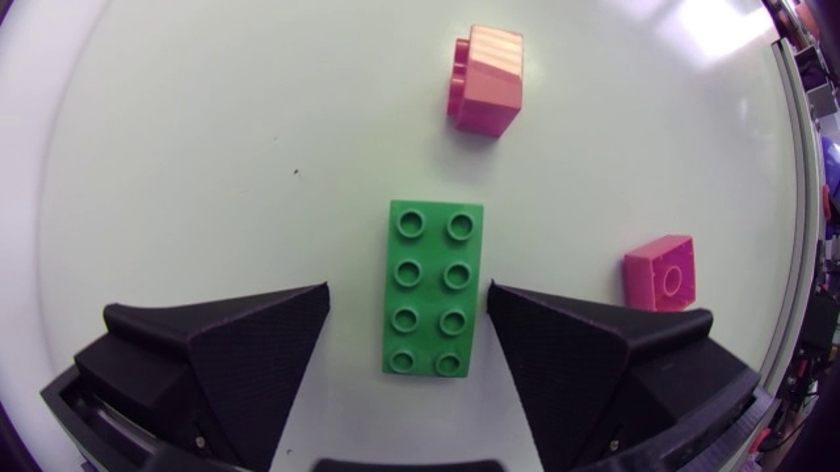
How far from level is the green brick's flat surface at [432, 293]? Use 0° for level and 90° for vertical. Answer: 1 degree.
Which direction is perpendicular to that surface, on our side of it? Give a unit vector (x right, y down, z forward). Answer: [-0.04, 0.02, -1.00]
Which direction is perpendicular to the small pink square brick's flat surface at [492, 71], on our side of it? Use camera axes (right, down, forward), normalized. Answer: [-0.04, 0.03, -1.00]
